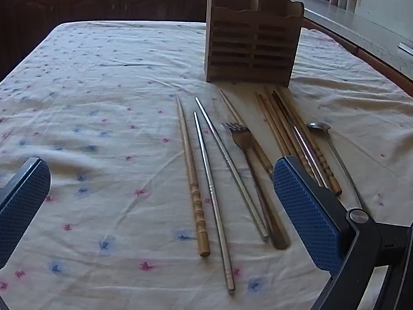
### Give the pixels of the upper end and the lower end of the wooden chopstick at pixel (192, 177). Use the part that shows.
(178, 95) and (205, 257)

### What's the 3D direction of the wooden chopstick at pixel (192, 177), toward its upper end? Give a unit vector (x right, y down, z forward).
(-0.17, -0.64, 0.75)

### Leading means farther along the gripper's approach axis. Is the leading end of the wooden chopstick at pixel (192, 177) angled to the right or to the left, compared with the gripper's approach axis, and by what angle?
To the left by 1 degree.

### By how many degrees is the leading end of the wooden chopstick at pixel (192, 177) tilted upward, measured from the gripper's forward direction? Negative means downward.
9

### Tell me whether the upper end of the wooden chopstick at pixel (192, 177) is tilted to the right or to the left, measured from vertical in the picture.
To the left.

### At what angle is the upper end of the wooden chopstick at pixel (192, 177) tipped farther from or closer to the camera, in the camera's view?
Farther from the camera by 50 degrees.

